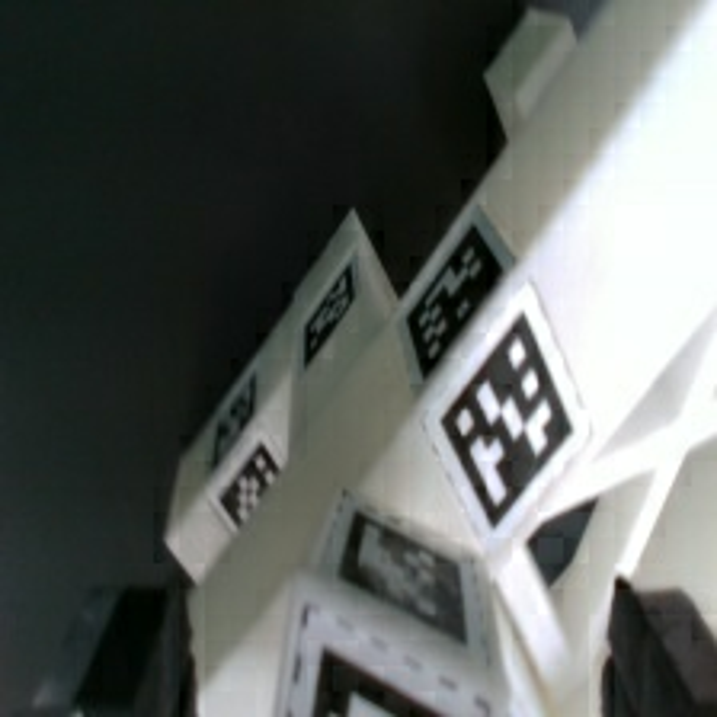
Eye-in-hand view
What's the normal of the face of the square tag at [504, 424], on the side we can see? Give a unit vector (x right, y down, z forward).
x=0.09, y=0.39, z=-0.92

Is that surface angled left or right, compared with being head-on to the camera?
right

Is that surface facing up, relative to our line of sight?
no

